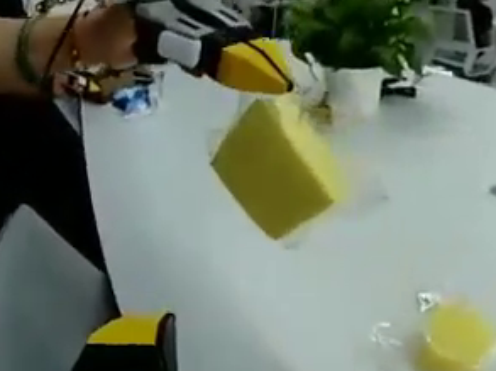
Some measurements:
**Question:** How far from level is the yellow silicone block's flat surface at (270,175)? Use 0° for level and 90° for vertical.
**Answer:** 79°

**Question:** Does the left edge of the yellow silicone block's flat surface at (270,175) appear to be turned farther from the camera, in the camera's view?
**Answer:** Yep

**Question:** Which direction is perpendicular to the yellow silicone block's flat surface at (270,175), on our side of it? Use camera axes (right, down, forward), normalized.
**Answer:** [-0.63, 0.32, -0.71]

